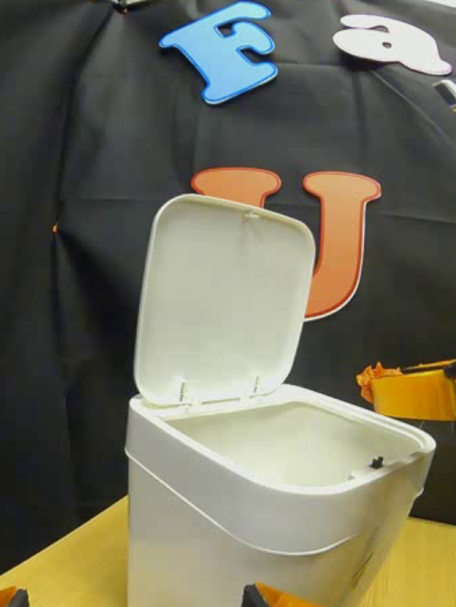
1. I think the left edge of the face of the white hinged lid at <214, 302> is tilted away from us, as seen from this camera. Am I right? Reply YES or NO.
NO
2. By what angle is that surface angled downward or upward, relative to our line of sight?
10 deg down
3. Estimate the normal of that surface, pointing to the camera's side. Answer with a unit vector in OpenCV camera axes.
(0.66, 0.14, -0.74)
